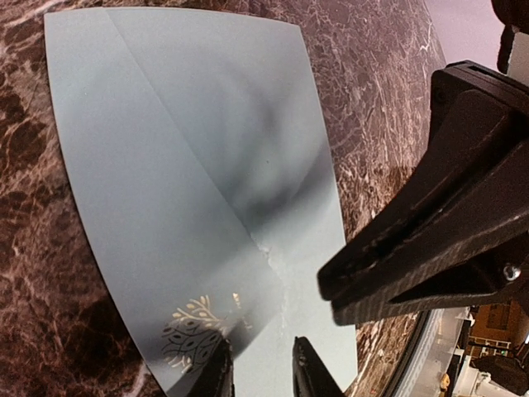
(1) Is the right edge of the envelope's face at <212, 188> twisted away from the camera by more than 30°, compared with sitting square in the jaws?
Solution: yes
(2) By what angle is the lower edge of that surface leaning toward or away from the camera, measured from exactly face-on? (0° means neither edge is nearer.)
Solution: toward the camera by 2°
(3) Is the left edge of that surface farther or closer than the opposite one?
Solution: closer
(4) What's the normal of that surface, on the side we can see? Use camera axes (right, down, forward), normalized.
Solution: [0.67, 0.00, -0.74]
